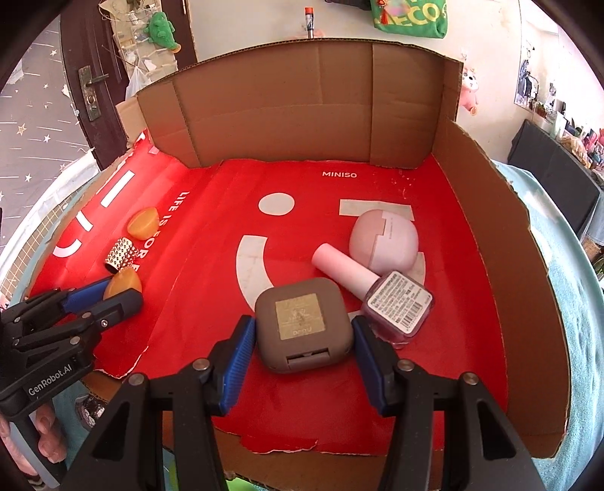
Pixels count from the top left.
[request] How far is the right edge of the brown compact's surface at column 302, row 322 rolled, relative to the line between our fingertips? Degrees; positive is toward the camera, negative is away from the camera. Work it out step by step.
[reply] Normal (right, down, forward): [-0.12, -0.68, -0.72]
Line between the fingertips: [1.00, 0.00, 0.00]
Result: 7
